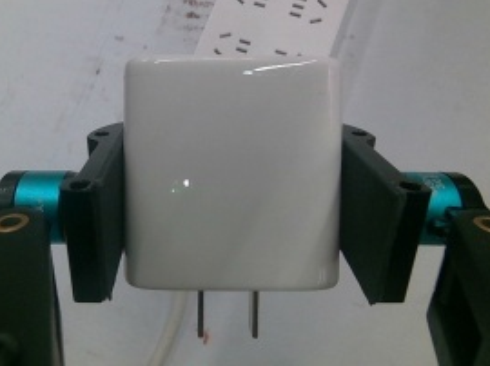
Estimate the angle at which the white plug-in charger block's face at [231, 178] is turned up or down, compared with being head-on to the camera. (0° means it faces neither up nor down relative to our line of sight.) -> 7° down
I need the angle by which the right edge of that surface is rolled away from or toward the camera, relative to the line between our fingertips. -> 3° toward the camera
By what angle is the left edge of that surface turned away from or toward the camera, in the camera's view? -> 3° toward the camera
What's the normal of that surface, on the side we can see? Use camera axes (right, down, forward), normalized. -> [0.09, 0.13, -0.99]
